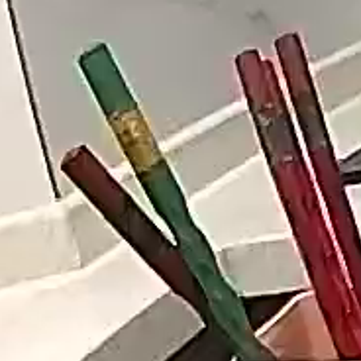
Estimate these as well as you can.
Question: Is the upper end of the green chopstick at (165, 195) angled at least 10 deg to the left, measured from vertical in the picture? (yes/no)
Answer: Yes

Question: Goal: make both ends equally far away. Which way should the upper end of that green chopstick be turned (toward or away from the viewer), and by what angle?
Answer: Turn it away from the viewer by 2 deg

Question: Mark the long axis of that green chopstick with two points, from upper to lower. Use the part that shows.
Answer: (88, 47) and (247, 343)

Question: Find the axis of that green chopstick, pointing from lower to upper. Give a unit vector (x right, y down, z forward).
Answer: (-0.50, -0.87, -0.03)

